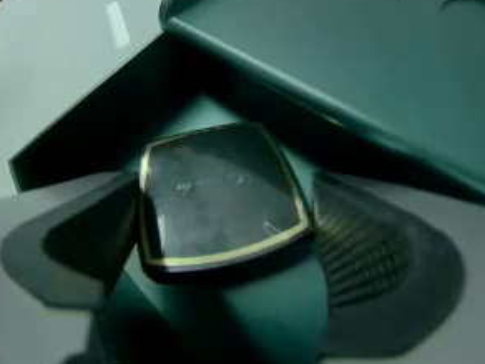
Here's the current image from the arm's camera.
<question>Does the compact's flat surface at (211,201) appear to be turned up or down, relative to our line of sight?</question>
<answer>up</answer>
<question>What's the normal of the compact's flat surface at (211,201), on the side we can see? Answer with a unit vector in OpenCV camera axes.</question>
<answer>[-0.05, -0.31, -0.95]</answer>
